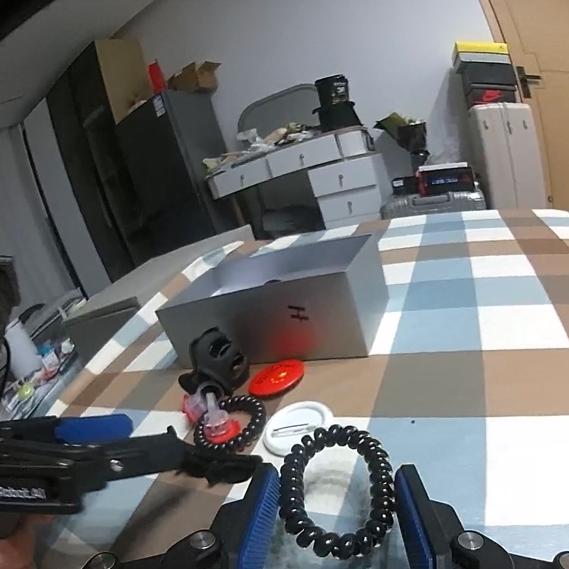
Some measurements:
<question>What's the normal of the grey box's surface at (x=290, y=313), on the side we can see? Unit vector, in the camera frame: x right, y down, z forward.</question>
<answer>[-0.40, 0.40, -0.82]</answer>
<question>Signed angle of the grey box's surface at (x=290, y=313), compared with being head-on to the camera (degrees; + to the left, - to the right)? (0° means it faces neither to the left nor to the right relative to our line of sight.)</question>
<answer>26</answer>
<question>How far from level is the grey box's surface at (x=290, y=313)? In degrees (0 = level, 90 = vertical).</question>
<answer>89 degrees</answer>
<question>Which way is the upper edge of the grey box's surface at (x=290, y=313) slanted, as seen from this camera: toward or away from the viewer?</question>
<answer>toward</answer>
